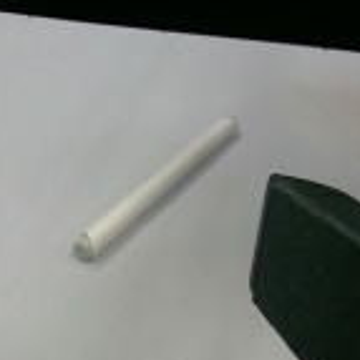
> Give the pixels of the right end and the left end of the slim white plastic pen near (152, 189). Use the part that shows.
(234, 119) and (76, 254)
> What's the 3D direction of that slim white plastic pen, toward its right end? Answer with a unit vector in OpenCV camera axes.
(0.52, -0.47, 0.71)
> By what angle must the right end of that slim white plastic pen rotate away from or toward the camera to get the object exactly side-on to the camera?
turn it toward the camera by 45°
